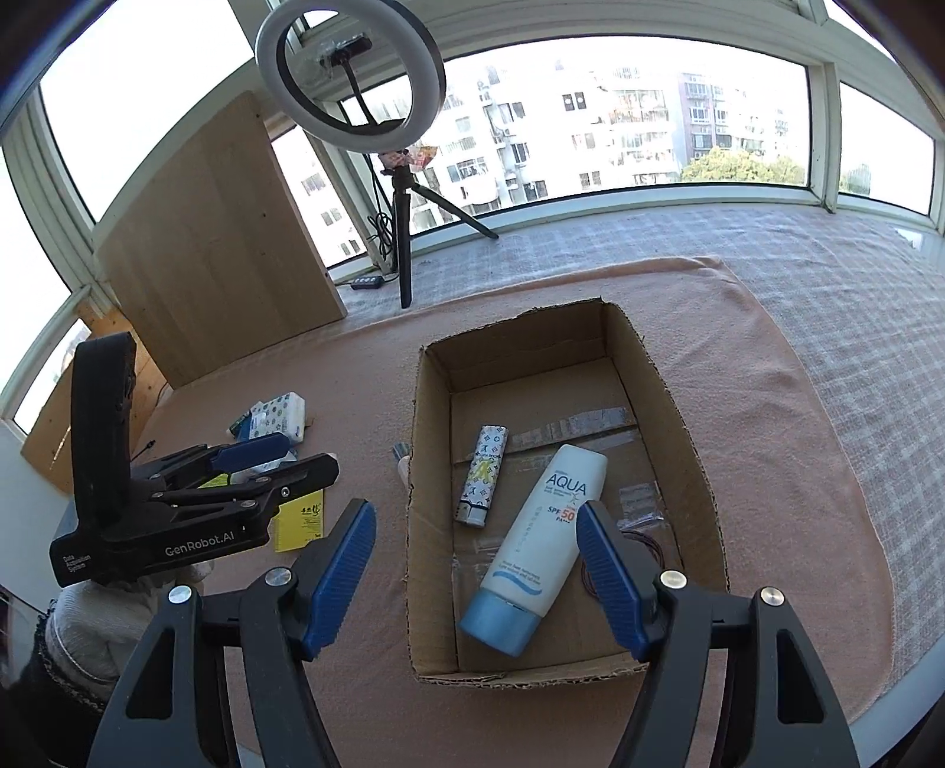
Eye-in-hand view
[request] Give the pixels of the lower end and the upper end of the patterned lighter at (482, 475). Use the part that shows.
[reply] (468, 525) and (497, 424)
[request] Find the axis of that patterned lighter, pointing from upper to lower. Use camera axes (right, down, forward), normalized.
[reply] x=-0.27, y=0.80, z=-0.54
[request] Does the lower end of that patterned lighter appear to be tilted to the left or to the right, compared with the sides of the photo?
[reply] left
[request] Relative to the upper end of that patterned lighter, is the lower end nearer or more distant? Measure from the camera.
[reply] nearer
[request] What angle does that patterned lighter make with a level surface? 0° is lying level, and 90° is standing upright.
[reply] 4 deg
